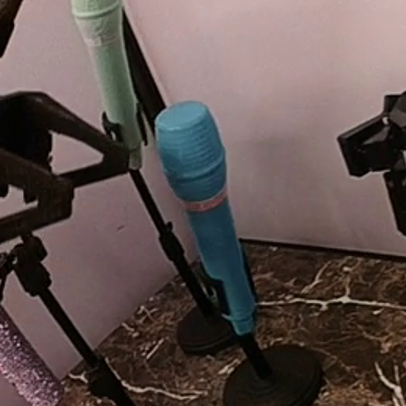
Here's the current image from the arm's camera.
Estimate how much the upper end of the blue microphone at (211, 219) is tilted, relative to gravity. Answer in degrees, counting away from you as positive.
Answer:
-20
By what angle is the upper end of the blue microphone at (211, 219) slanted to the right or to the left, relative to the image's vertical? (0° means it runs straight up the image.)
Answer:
Left by 17 degrees.
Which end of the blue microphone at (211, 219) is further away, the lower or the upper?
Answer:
Lower.
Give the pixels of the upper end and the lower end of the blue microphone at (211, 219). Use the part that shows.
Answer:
(178, 103) and (248, 334)
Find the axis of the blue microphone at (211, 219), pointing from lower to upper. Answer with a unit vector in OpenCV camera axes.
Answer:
(-0.24, -0.75, -0.62)
